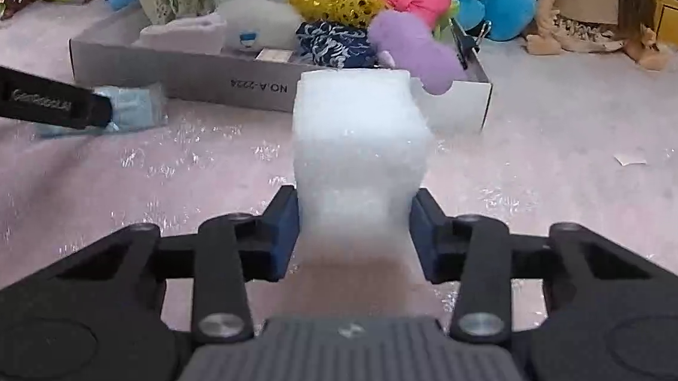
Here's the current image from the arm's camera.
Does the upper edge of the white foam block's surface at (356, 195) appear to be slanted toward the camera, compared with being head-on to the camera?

Yes

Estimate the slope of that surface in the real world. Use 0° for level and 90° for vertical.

79 degrees

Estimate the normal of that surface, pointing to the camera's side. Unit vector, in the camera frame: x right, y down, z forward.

[-0.01, 0.46, -0.89]

